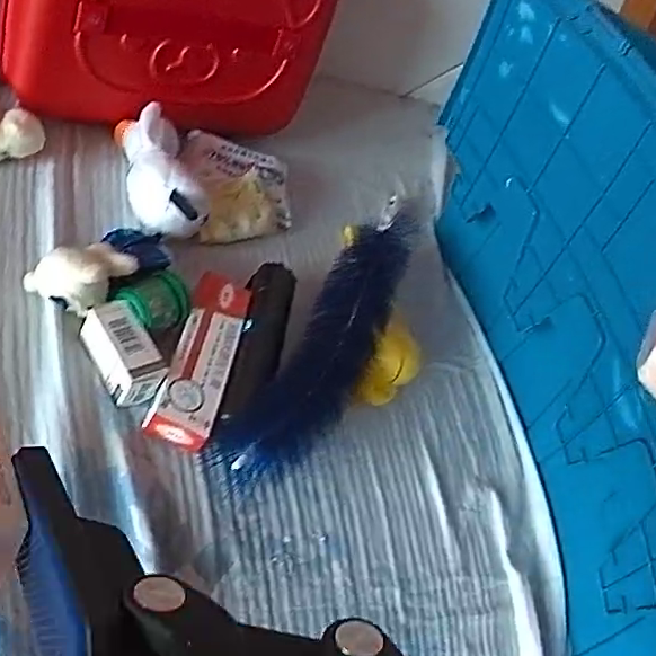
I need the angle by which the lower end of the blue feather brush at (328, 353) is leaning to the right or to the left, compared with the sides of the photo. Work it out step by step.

Ends: lower (241, 495); upper (402, 204)
Result: 29° left

